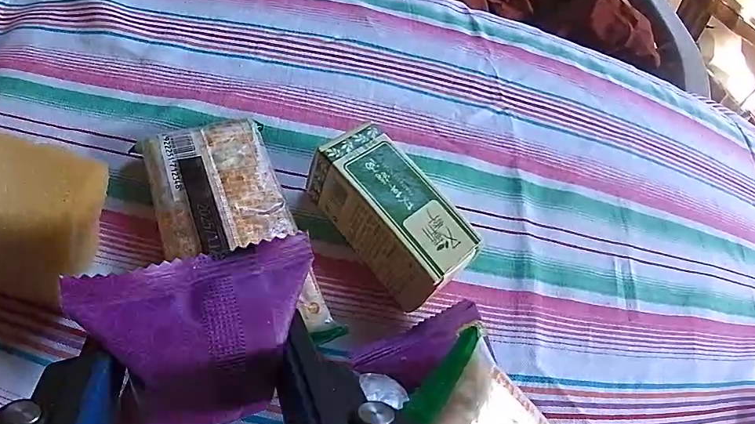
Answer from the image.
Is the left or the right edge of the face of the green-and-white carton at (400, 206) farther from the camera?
Right

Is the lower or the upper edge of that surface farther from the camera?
Upper

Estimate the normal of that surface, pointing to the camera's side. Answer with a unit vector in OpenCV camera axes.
[0.28, -0.52, -0.81]

